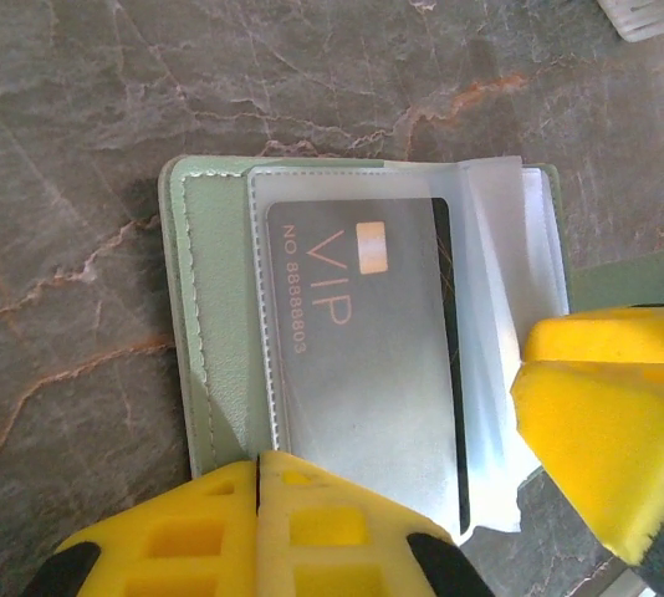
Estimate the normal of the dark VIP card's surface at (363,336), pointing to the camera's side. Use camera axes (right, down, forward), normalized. x=0.64, y=0.01, z=-0.77
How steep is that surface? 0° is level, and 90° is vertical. 6°
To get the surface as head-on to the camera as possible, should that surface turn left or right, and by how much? turn it left by 44°
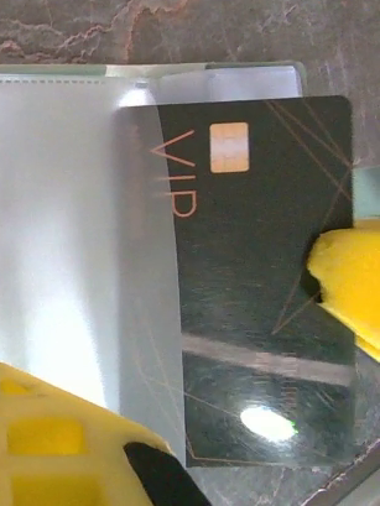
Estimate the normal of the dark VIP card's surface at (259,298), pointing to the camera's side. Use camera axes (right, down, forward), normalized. x=0.27, y=0.15, z=-0.95
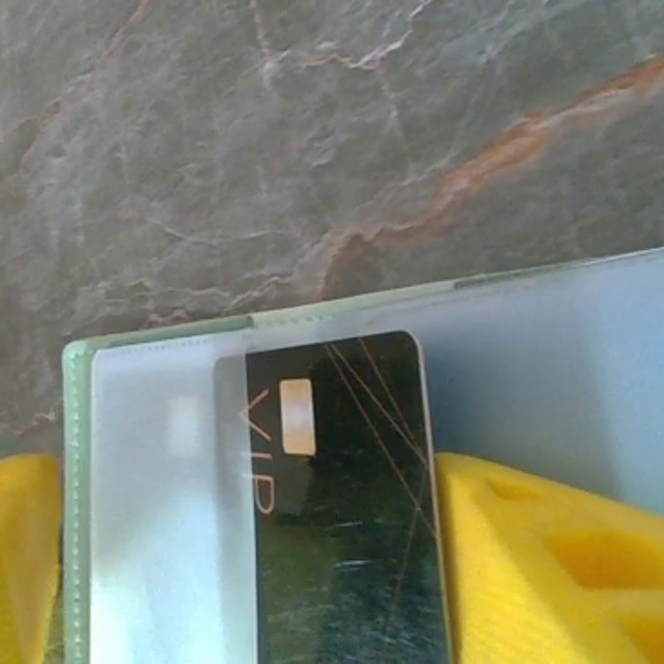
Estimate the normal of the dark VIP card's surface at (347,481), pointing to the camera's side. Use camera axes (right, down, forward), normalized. x=-0.54, y=-0.02, z=-0.84
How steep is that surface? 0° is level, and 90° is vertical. 5°
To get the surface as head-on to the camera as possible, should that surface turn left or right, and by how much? turn it right by 32°
